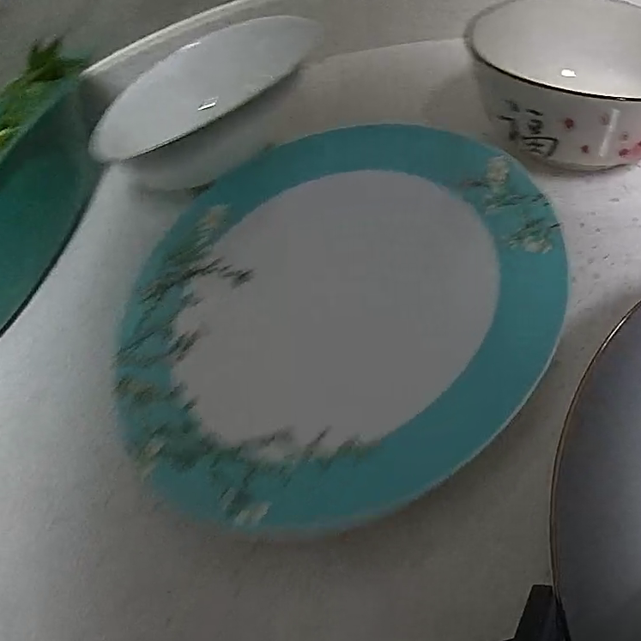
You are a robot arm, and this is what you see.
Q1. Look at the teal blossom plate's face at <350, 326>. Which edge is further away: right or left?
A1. Left

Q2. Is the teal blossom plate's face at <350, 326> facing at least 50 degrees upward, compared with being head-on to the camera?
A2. Nope

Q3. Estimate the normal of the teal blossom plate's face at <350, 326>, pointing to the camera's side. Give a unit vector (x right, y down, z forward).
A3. [-0.33, -0.55, -0.77]

